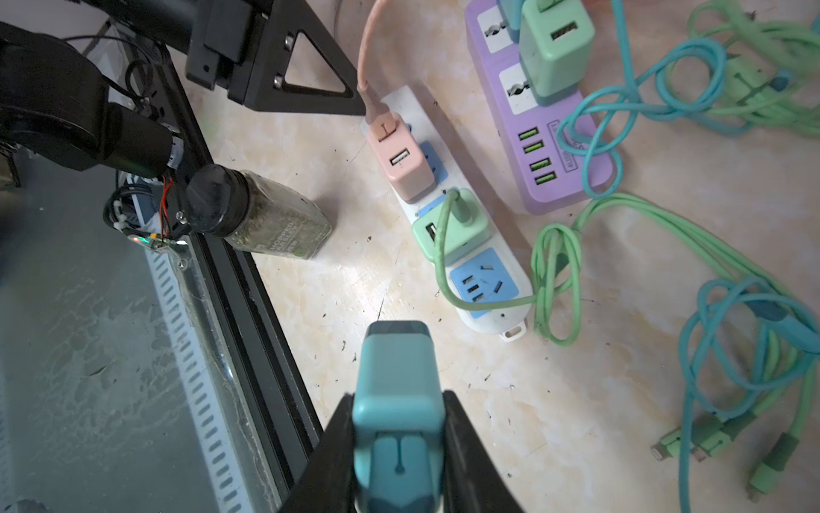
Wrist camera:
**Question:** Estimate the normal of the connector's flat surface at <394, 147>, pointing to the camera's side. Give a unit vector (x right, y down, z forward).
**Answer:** x=-0.20, y=-0.08, z=-0.98

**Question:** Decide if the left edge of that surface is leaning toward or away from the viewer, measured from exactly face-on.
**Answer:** Away from the viewer.

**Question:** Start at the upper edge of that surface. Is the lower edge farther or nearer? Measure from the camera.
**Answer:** Nearer.

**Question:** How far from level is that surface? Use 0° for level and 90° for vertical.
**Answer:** 5°.

